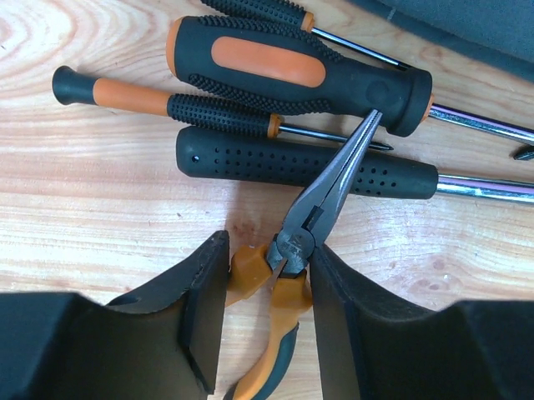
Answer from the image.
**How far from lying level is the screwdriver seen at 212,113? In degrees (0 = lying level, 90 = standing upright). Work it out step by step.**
Ends: right 345,141; left 52,80
Axis, left to right (right, down, forward): x=0.98, y=0.21, z=-0.02
Up: x=-0.11, y=0.22, z=-0.97
Result: 2°.

